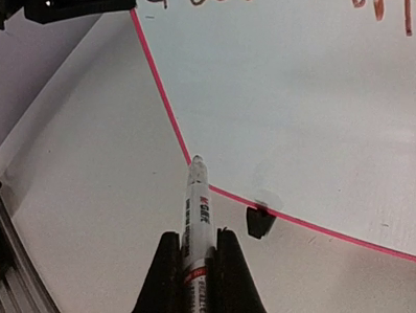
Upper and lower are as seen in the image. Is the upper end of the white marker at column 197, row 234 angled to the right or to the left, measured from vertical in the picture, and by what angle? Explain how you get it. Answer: Ends: upper column 198, row 156; lower column 197, row 312
Result: 1° right
